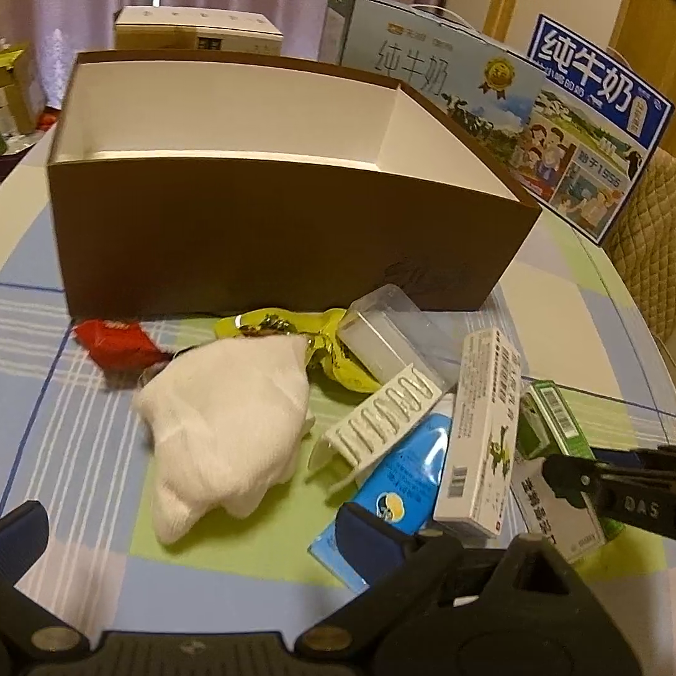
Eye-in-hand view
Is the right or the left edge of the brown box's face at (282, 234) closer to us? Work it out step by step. Normal (right, down, forward): [0.30, 0.77, -0.56]
Result: left
